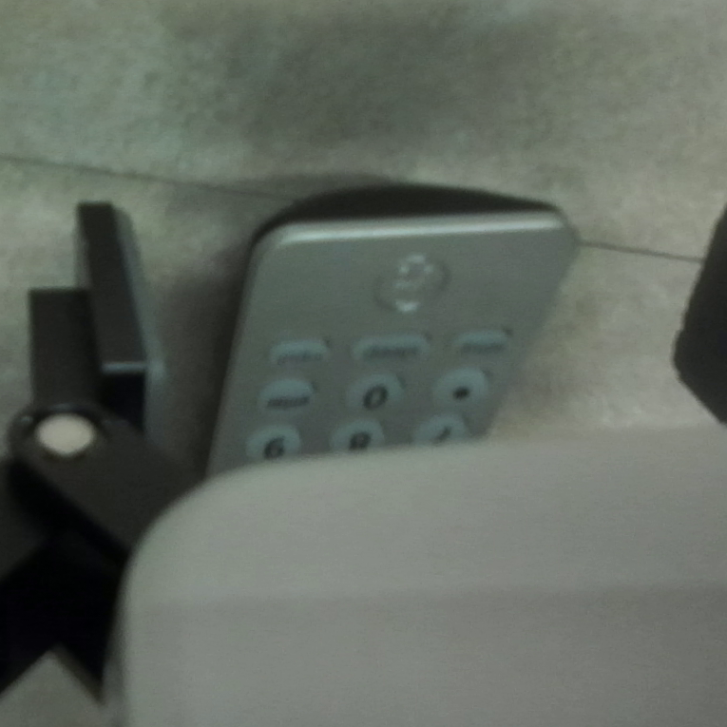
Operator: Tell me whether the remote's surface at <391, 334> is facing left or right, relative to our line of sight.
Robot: right
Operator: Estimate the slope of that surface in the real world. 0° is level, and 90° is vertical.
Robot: 0 deg
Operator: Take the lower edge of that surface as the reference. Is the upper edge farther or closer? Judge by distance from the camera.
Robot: closer
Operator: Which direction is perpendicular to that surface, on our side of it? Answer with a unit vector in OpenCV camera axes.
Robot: x=0.30, y=0.71, z=-0.64
